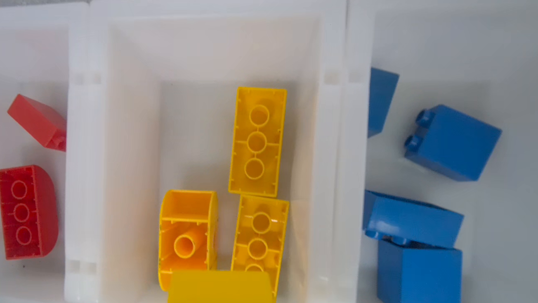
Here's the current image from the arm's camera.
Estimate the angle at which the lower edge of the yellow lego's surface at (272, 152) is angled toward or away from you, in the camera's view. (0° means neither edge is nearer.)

6 degrees toward me

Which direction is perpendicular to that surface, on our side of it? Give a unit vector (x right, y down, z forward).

x=0.01, y=-0.12, z=-0.99

